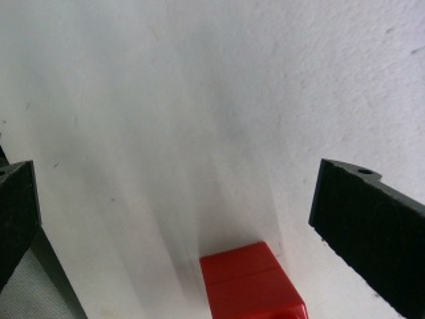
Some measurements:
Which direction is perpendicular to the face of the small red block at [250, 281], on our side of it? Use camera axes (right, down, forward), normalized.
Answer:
x=-0.24, y=-0.92, z=-0.30
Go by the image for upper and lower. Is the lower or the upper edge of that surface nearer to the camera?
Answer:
the lower edge
